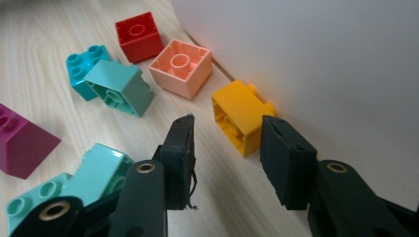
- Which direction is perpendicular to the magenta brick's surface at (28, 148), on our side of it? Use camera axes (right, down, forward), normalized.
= [0.87, 0.37, -0.34]
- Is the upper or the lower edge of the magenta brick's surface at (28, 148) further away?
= lower
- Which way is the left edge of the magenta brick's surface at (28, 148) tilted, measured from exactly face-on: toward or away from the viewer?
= toward
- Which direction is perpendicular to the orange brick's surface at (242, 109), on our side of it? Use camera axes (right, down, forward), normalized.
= [-0.08, -0.53, -0.85]
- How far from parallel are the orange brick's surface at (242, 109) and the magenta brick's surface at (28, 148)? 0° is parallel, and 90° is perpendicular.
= 89 degrees
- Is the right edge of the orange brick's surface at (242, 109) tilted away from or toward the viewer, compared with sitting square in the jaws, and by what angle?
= toward by 5 degrees
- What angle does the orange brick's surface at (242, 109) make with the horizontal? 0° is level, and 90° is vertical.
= 2 degrees
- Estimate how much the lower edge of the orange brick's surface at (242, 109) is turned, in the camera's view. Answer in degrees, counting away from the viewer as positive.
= -34
